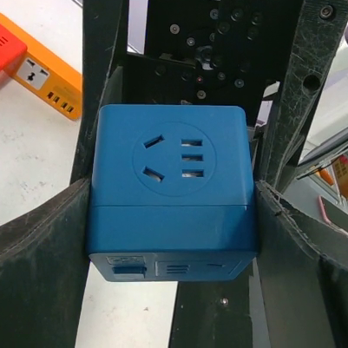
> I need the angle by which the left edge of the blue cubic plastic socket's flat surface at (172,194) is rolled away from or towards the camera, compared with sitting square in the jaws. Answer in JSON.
{"direction": "towards", "degrees": 4}
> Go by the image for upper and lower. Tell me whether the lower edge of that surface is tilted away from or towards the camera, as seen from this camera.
Towards.
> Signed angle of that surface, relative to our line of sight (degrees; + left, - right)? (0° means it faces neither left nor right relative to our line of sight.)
-1
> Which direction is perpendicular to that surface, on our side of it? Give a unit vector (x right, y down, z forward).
x=0.02, y=-0.26, z=-0.97
